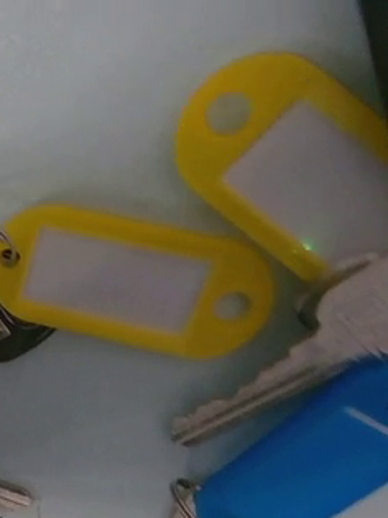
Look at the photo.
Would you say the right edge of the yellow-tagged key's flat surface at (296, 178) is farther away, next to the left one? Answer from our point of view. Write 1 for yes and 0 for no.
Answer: 1
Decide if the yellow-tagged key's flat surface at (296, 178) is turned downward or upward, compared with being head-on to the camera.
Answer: down
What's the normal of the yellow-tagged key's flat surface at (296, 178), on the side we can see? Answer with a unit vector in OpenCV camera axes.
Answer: [0.07, 0.30, -0.95]
